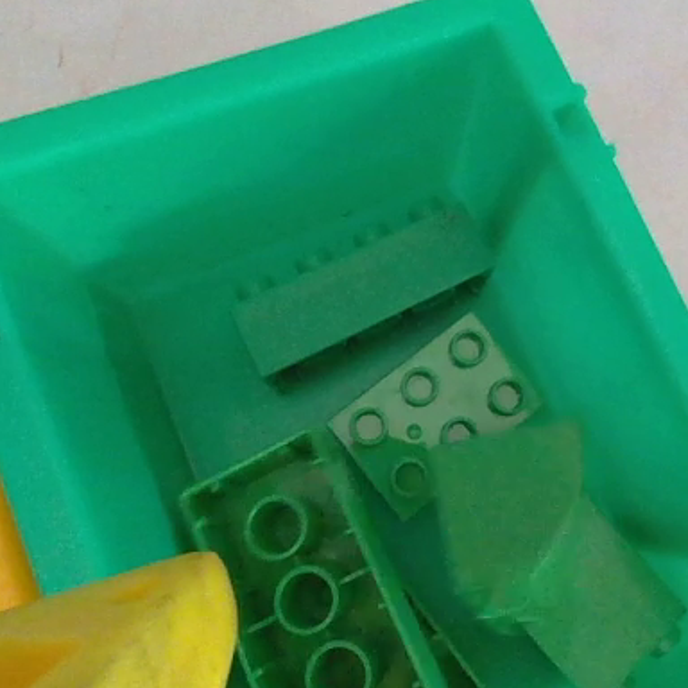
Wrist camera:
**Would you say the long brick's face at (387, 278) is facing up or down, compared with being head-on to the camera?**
Up

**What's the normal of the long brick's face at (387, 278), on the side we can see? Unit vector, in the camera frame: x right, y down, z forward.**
(-0.05, -0.24, -0.97)

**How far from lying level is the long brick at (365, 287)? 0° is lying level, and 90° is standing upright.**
0 degrees

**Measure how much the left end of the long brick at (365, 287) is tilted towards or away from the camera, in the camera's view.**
Towards the camera by 6 degrees

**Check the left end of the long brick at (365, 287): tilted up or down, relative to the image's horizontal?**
Down

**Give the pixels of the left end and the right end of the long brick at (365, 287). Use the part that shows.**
(247, 348) and (480, 230)

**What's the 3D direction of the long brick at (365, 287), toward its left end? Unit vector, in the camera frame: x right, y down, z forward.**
(-0.88, 0.47, -0.05)

